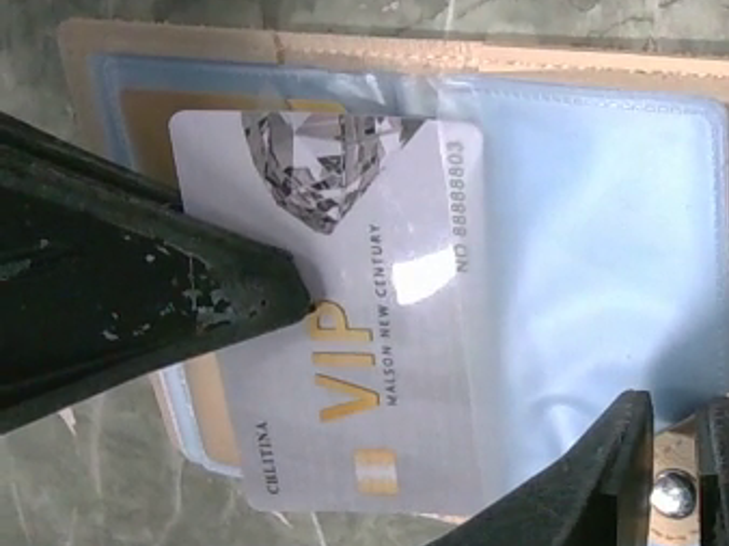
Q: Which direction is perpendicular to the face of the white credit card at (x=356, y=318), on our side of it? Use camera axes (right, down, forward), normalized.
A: x=-0.41, y=0.33, z=-0.85
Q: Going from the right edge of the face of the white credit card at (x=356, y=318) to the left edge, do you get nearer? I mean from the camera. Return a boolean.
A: false
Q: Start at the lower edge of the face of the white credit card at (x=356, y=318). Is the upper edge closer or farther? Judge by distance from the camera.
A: closer
